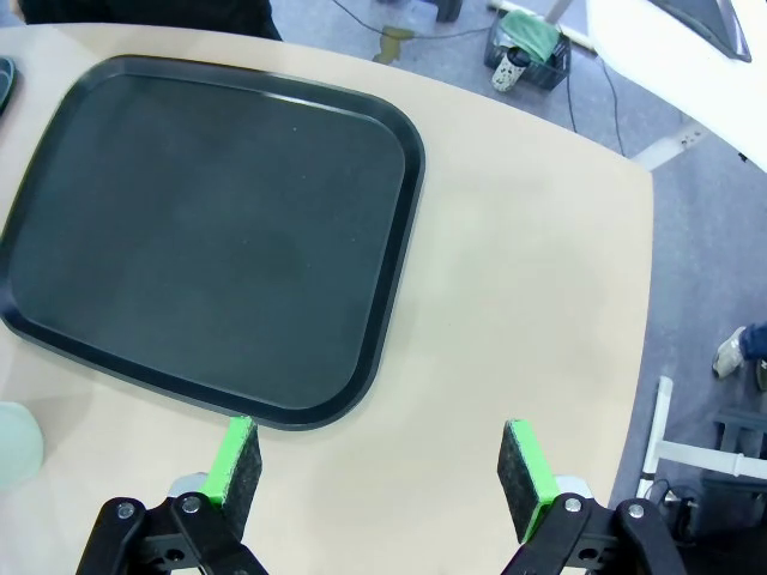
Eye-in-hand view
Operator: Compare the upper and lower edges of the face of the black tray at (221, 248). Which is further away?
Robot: Upper.
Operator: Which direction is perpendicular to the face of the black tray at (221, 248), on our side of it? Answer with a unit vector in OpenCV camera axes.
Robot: [0.13, -0.15, -0.98]
